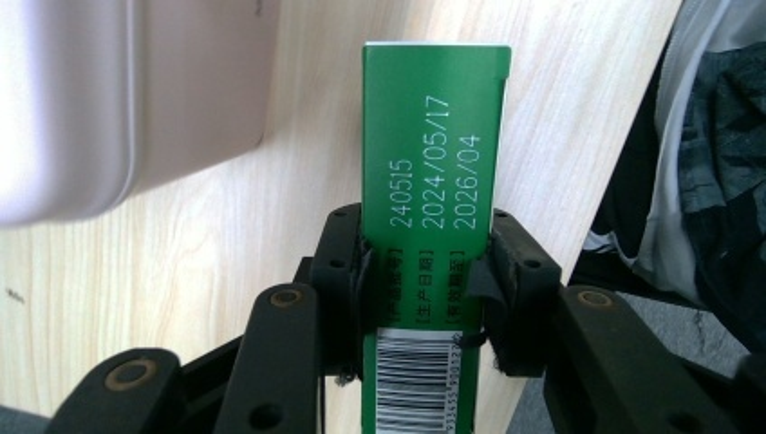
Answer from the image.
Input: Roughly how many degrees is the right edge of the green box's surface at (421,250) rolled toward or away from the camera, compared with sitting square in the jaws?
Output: Toward by 2 degrees.
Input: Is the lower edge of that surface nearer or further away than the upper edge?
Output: Further away.
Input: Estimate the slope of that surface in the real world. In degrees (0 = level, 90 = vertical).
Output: 6 degrees.
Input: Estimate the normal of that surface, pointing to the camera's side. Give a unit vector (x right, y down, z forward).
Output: [-0.03, 0.21, -0.98]
